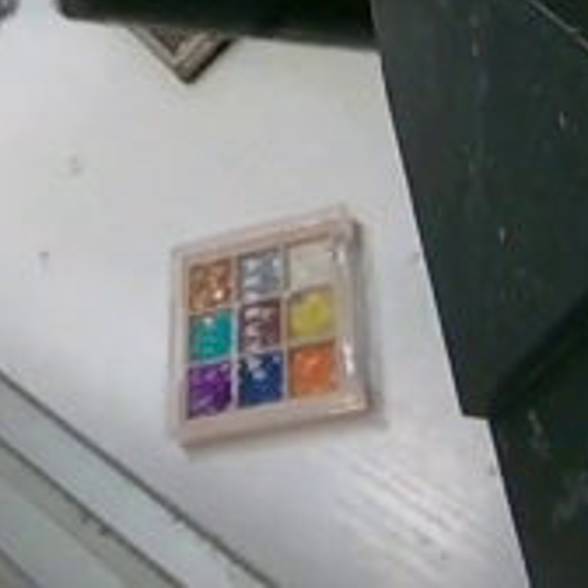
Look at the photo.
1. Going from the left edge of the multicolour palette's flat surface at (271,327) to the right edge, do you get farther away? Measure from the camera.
nope
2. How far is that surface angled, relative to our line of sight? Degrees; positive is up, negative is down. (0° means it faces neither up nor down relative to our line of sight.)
29
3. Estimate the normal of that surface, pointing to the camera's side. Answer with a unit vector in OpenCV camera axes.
x=-0.44, y=-0.45, z=-0.78
